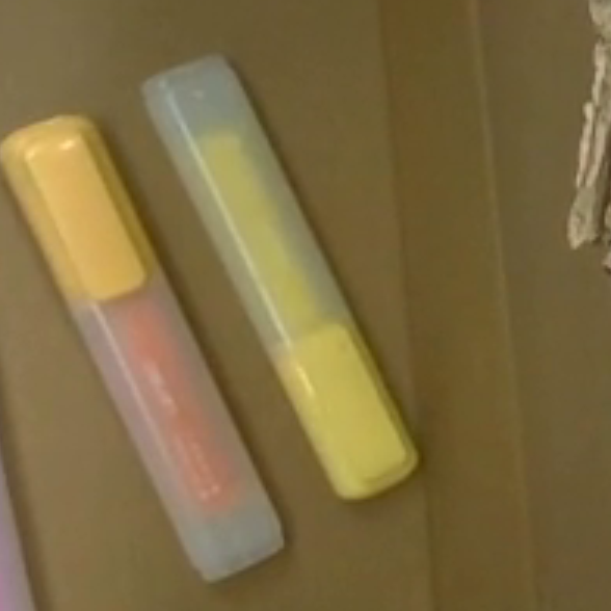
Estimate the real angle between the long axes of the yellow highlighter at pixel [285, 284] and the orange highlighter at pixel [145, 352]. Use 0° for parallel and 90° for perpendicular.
5 degrees.
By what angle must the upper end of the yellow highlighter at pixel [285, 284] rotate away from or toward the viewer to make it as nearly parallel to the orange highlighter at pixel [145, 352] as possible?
Turn it 4 degrees toward the viewer.
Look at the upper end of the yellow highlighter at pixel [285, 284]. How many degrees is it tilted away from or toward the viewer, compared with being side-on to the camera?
7 degrees away from the viewer.
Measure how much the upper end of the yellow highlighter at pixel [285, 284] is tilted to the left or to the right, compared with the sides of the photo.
26 degrees to the left.
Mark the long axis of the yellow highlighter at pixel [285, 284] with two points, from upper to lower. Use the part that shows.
[181, 65] and [384, 490]
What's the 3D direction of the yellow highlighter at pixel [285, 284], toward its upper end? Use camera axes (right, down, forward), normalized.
(-0.41, -0.91, 0.11)
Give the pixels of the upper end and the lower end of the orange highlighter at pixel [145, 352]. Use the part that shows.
[40, 123] and [244, 568]
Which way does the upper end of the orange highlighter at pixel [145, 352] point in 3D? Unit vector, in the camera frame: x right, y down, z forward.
(-0.38, -0.92, 0.03)
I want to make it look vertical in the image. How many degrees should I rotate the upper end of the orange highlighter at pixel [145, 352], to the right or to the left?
Turn it 25 degrees to the right.
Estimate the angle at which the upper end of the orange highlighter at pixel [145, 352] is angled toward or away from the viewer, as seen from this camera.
2 degrees away from the viewer.
